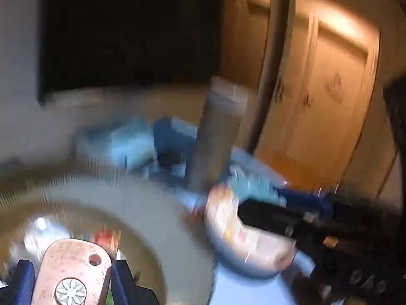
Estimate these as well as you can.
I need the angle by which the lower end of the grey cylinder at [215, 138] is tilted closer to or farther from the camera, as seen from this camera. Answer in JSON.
{"direction": "farther", "degrees": 20}
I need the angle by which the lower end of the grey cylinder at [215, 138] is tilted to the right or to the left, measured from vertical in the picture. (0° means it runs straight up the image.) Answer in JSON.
{"direction": "left", "degrees": 19}
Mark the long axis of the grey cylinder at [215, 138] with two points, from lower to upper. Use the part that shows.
[194, 192] and [232, 83]
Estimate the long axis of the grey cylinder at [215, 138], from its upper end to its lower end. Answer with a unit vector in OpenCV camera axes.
[-0.33, 0.86, 0.39]
